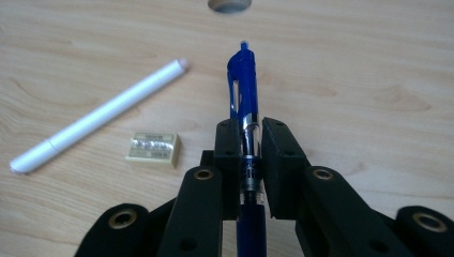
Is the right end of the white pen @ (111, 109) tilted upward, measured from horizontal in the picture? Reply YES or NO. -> YES
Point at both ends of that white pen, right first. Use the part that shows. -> (187, 62) and (13, 171)
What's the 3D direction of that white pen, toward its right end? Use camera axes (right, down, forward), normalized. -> [0.75, -0.59, 0.31]
